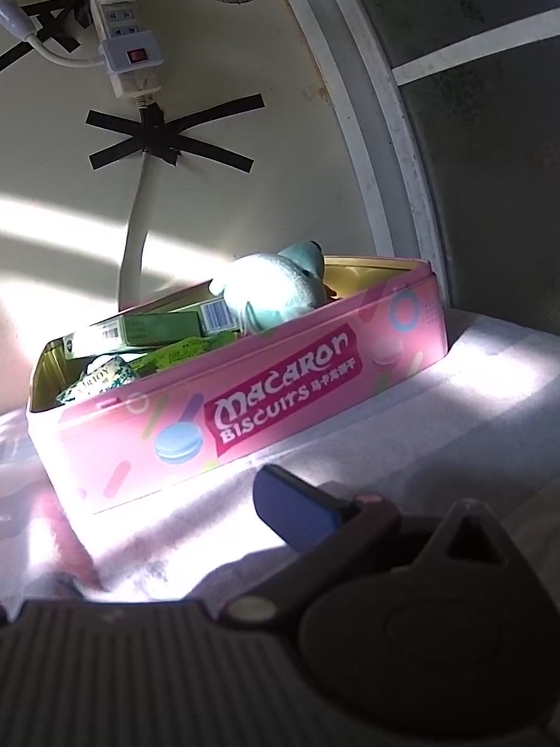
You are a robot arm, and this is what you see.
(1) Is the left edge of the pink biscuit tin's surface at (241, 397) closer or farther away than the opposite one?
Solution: closer
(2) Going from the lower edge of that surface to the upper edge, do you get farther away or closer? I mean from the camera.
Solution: closer
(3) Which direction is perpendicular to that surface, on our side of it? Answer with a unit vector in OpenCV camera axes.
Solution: x=0.43, y=0.24, z=-0.87
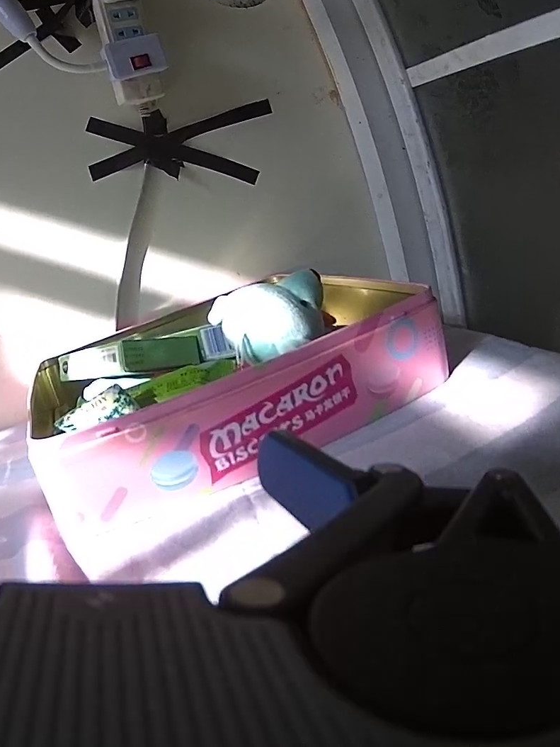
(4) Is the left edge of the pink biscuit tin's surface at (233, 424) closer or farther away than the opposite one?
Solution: closer
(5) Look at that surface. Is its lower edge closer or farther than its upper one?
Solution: farther
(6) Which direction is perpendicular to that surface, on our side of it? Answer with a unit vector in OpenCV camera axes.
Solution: x=0.41, y=0.21, z=-0.89
